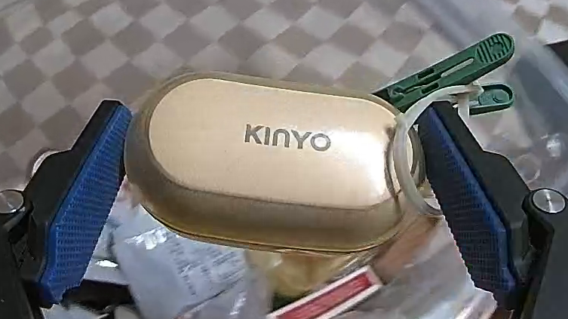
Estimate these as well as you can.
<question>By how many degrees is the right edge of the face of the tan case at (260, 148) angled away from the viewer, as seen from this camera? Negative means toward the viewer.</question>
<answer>3</answer>
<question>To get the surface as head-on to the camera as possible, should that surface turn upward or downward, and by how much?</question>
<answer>Turn it 18° downward</answer>
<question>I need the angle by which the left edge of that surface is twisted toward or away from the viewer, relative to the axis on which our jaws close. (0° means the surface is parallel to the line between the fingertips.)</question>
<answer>4° toward the viewer</answer>
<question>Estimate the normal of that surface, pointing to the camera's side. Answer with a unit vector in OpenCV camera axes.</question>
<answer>x=0.09, y=-0.29, z=-0.95</answer>
